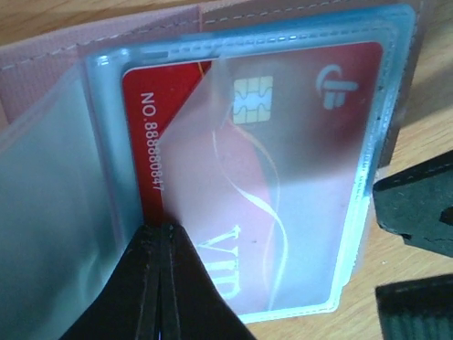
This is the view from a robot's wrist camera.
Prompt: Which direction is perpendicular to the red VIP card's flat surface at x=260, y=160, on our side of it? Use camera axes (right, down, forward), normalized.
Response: [0.25, 0.58, -0.77]

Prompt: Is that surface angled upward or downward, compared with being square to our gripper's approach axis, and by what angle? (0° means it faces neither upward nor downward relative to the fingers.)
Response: 2° down

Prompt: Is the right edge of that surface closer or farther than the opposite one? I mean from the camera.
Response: Farther

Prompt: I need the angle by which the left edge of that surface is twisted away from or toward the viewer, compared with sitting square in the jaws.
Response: 6° toward

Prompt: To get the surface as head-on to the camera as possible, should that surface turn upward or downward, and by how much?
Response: Turn it 36° up

